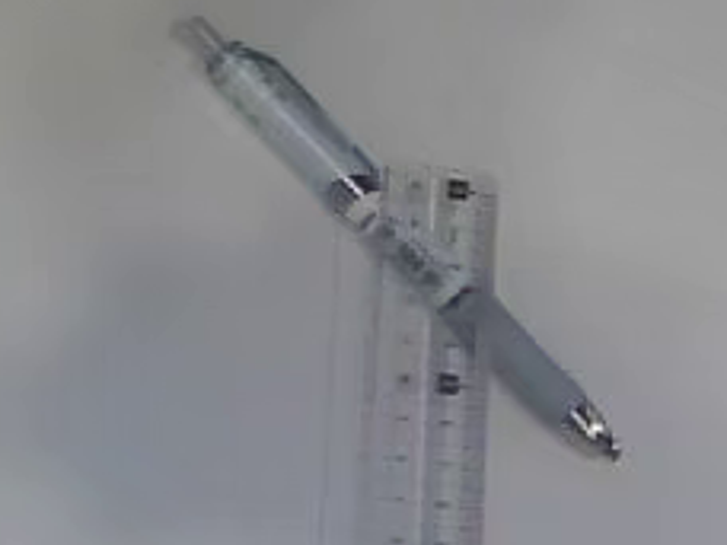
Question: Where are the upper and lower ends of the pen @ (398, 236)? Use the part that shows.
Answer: (188, 15) and (612, 460)

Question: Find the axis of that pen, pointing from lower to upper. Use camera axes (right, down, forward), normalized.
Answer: (-0.68, -0.73, 0.04)

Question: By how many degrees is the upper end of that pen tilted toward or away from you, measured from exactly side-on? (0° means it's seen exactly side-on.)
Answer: 2° away from me

